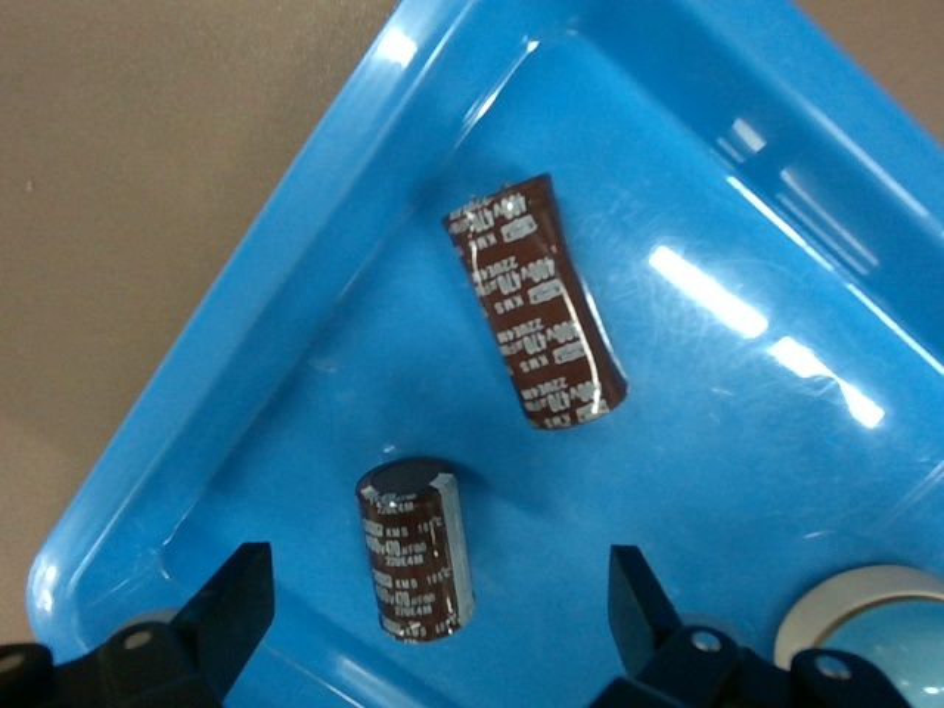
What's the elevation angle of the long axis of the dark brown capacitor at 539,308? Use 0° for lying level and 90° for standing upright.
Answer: 2°
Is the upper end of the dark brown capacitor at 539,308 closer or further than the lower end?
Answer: Closer
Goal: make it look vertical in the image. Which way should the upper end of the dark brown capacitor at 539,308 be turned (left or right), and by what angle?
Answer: Turn it right by 20°
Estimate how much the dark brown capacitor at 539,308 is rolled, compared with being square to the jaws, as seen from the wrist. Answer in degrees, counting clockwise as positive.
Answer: -20
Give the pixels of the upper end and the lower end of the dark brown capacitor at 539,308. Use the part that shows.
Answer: 496,191 and 580,423
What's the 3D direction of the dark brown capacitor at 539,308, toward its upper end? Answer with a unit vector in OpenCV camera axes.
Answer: x=-0.36, y=-0.90, z=-0.23
